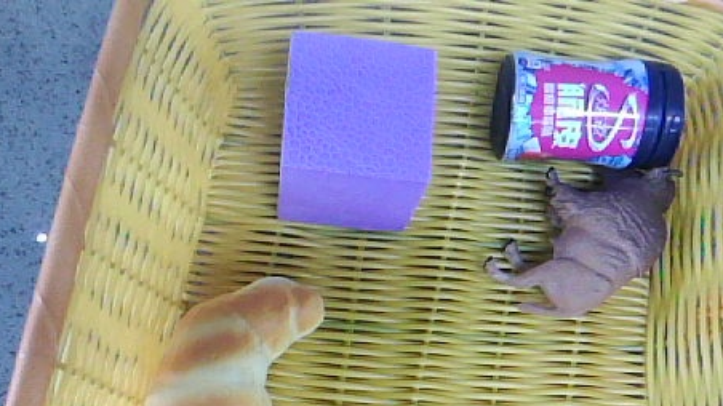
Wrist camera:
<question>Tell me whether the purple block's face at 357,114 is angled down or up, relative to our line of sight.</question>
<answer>Up.</answer>
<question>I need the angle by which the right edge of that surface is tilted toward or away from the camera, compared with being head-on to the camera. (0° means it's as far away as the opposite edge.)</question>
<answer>6° away.</answer>
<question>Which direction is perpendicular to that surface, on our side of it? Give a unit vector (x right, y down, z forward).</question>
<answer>(0.10, -0.41, -0.91)</answer>
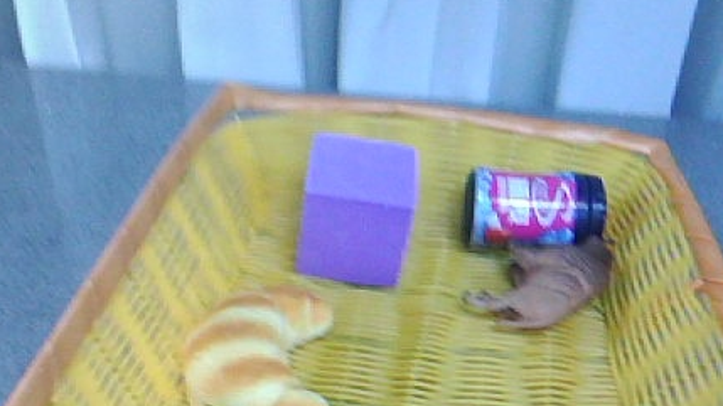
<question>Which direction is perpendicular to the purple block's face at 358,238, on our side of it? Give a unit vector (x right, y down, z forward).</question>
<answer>(-0.07, 0.54, -0.84)</answer>
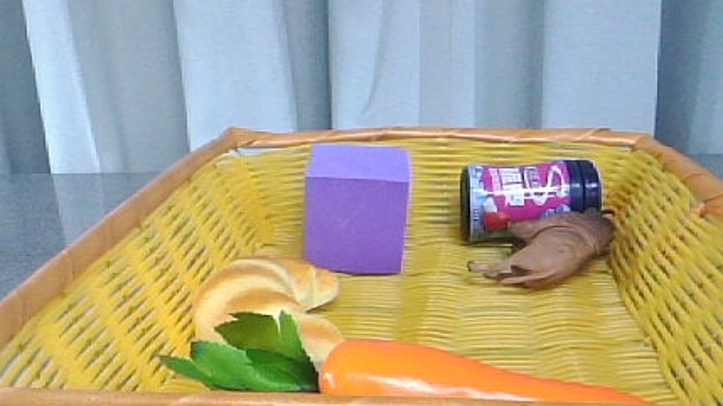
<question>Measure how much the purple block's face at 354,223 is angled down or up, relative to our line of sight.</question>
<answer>22° down.</answer>
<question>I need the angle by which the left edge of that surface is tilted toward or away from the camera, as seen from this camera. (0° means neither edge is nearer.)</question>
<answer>2° away.</answer>
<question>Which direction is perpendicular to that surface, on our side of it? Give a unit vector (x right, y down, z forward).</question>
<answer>(-0.02, 0.35, -0.94)</answer>
